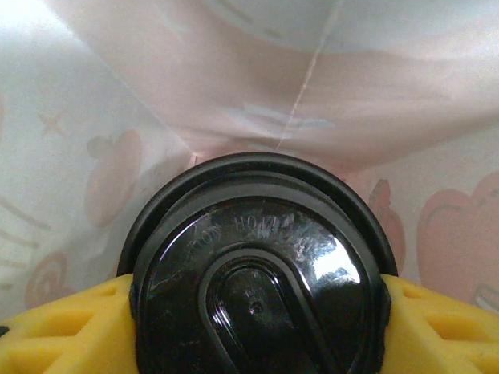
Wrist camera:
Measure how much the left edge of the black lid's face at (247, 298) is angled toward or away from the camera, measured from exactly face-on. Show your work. Normal (right, down, forward): [0.03, -0.04, -1.00]
Result: 1 deg toward the camera.
